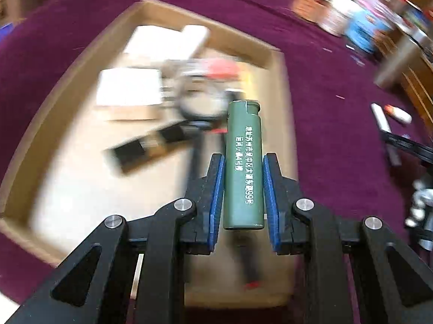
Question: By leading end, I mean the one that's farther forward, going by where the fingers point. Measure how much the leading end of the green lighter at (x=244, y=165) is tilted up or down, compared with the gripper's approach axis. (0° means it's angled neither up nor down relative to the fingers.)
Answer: 43° up

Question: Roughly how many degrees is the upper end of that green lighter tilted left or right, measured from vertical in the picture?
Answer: 2° right

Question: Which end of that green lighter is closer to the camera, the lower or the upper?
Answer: the lower end

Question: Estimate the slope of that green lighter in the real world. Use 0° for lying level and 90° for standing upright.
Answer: 10°

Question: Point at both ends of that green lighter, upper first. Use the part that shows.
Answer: (x=245, y=100) and (x=242, y=230)

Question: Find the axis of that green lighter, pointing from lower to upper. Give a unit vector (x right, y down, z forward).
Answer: x=0.07, y=-0.96, z=0.28

